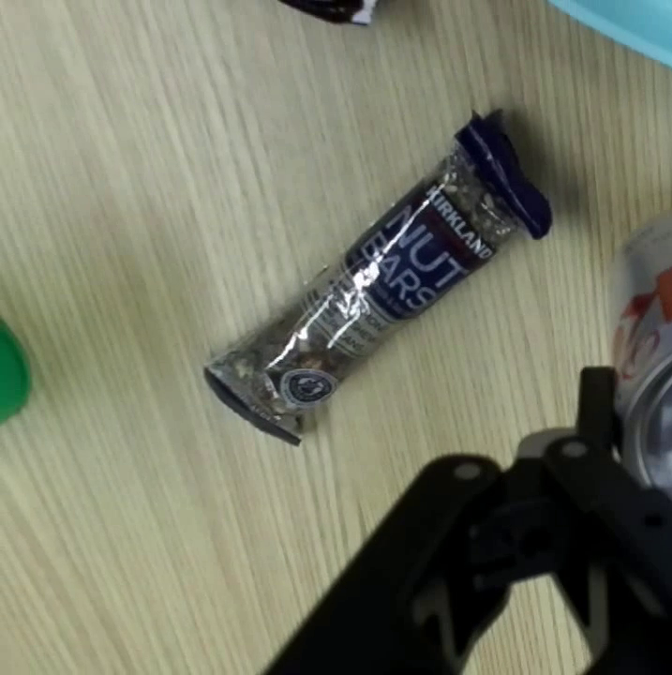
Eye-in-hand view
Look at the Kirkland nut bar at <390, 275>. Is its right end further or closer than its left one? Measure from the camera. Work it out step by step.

Ends: right <533, 150>; left <233, 411>
Axis, left to right (right, down, forward): [0.63, -0.58, -0.51]
Result: closer

